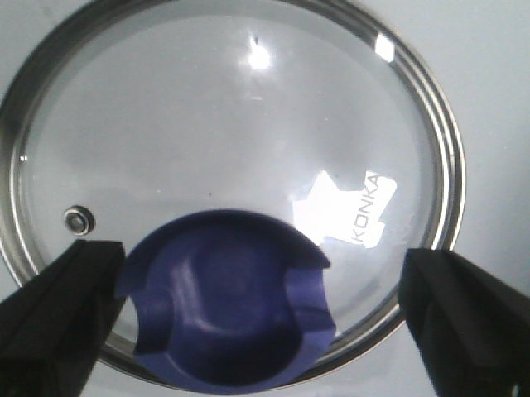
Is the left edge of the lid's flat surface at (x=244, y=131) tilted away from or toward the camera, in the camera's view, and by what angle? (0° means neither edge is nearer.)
1 degree toward the camera.
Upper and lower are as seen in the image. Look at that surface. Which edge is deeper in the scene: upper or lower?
The lower edge.
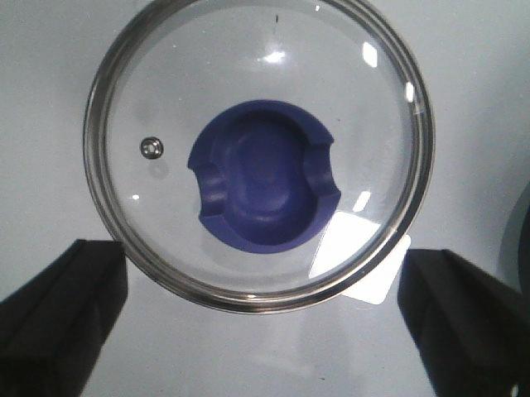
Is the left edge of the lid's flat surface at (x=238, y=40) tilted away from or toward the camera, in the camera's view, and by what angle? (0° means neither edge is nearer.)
0 degrees.
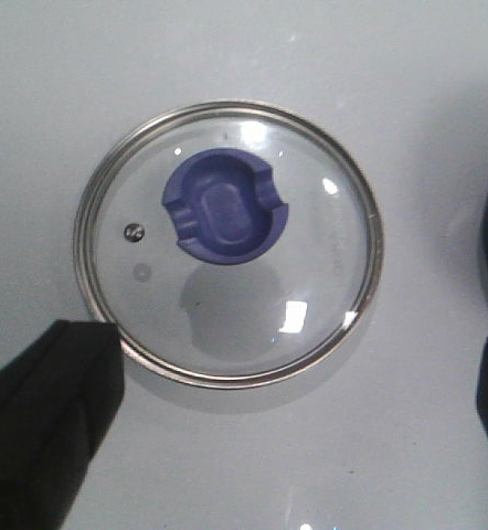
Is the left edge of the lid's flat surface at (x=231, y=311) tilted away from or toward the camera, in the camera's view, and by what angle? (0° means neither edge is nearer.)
3 degrees away from the camera.
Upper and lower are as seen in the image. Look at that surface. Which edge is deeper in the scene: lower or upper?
The upper edge.
